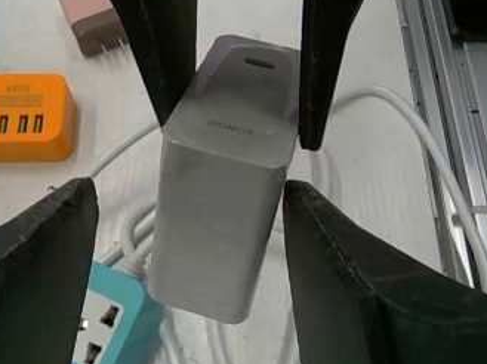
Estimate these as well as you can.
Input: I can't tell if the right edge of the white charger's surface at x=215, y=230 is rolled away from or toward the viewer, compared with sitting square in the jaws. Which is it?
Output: Toward.
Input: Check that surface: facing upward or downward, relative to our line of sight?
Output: Down.
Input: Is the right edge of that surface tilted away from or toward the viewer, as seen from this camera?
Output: Toward.
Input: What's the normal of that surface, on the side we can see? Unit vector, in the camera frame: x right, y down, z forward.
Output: [-0.21, 0.60, -0.77]
